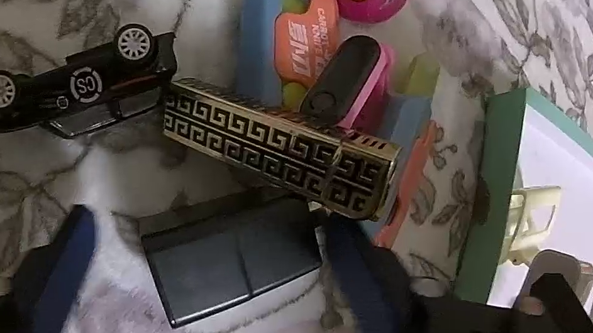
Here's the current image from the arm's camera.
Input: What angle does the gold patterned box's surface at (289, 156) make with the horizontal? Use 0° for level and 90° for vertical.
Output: 53 degrees
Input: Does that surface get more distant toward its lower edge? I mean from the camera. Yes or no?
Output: yes
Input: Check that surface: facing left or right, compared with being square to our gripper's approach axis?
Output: left
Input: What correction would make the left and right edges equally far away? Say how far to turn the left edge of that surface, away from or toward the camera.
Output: turn it toward the camera by 27 degrees
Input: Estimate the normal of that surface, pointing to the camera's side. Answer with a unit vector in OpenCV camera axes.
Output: x=-0.42, y=0.26, z=-0.87
